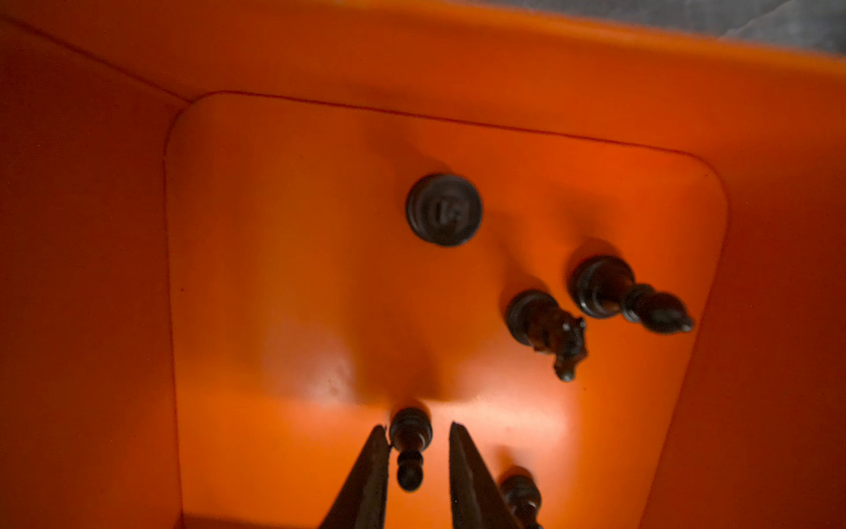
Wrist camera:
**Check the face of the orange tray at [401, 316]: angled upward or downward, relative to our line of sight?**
Down.

